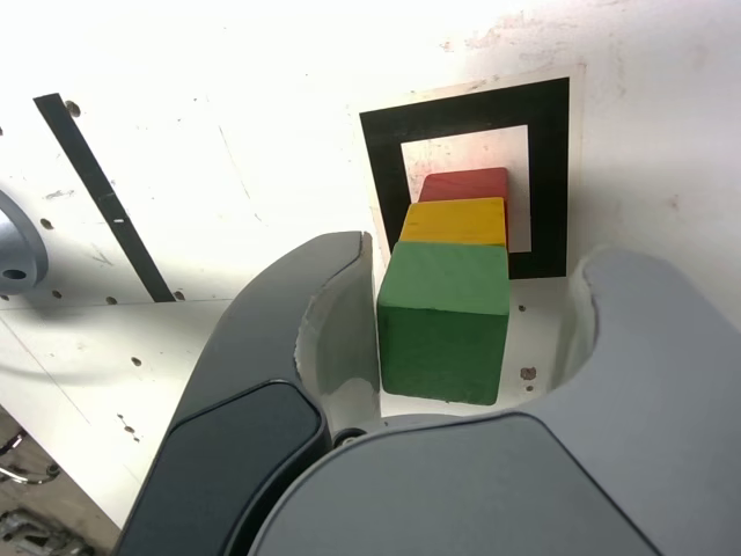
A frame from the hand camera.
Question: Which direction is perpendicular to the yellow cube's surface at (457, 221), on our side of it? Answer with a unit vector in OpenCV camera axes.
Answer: x=-0.12, y=-0.85, z=-0.51

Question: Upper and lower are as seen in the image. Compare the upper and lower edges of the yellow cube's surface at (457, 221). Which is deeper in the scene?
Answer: Upper.

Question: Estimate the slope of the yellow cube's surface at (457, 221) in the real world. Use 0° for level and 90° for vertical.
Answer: 87 degrees.

